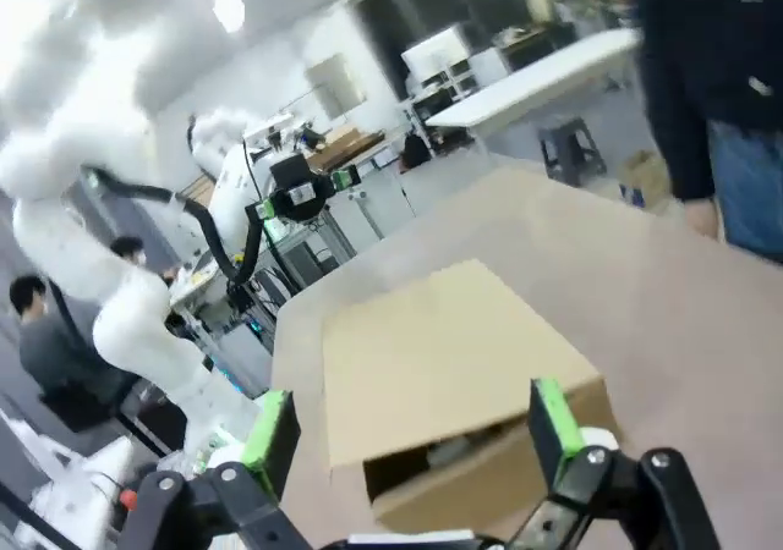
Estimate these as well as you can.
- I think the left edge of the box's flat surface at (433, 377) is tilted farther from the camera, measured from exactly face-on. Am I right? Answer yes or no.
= Yes.
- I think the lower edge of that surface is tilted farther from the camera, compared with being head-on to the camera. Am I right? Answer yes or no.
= No.
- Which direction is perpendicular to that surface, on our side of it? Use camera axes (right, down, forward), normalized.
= x=-0.29, y=-0.89, z=-0.36
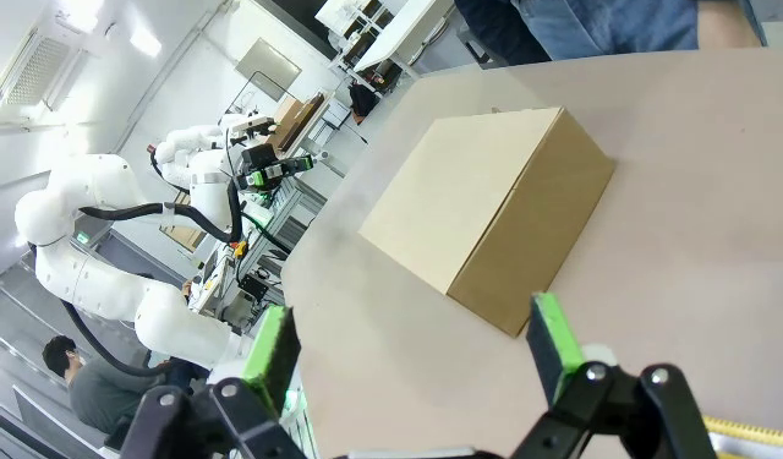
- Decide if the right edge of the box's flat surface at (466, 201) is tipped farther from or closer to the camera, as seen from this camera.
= Closer.
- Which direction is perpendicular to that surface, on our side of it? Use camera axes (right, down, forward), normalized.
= x=-0.74, y=-0.53, z=-0.41
